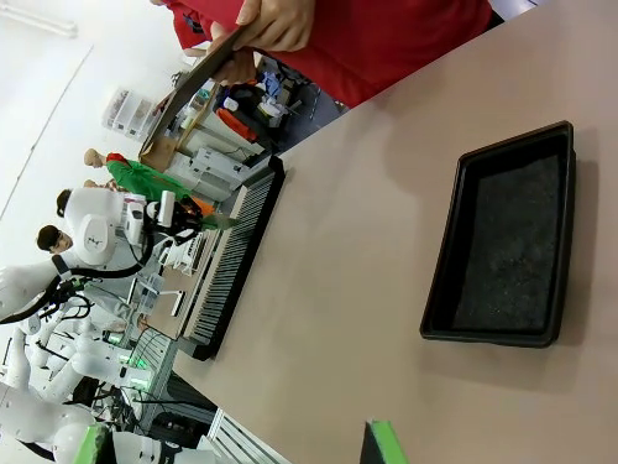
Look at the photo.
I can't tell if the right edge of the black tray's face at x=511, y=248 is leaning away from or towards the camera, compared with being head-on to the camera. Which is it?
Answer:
towards
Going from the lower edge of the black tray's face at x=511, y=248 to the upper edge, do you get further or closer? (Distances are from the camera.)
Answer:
further
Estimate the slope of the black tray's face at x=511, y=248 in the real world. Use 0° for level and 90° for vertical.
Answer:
1°
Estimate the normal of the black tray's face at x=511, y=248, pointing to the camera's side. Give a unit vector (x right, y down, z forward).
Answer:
[-0.82, -0.42, -0.38]
